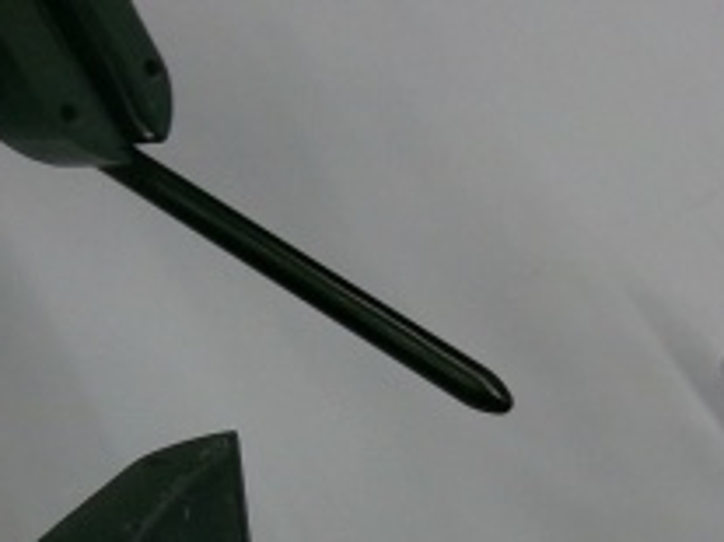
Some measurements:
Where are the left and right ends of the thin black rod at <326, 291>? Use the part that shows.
<112, 154> and <509, 408>

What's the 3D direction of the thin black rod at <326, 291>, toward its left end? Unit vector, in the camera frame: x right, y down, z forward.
[-0.78, -0.49, 0.39]

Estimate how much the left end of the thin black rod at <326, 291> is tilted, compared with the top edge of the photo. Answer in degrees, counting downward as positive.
-33

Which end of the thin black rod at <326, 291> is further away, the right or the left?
Left.

